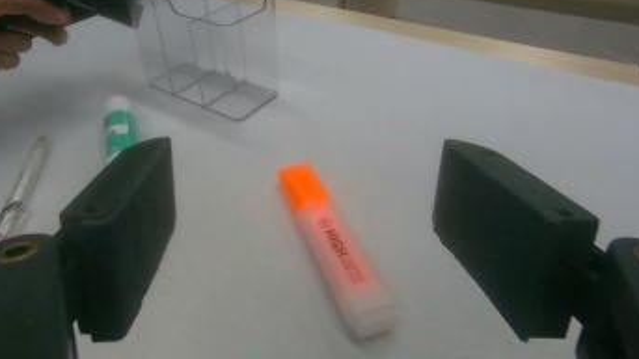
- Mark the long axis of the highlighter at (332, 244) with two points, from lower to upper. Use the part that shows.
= (381, 333) and (288, 165)
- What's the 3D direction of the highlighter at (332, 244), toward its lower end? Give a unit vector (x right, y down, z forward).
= x=0.39, y=0.62, z=-0.68
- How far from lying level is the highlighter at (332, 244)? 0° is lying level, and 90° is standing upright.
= 0 degrees
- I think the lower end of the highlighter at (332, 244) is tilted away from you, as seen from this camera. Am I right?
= no
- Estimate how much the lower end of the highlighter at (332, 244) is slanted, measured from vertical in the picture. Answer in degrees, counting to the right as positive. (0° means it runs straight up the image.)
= 29
